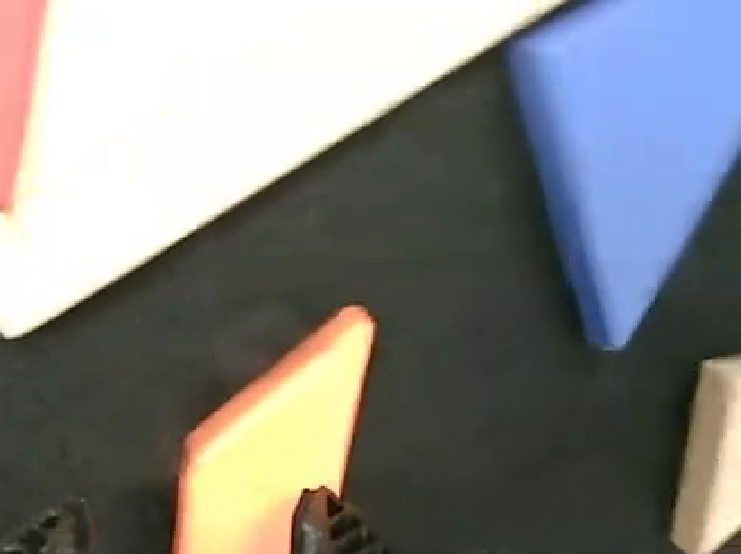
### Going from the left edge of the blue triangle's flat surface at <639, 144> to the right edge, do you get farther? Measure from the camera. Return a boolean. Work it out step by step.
Normal (right, down, forward): [0.29, 0.23, -0.93]
Result: true

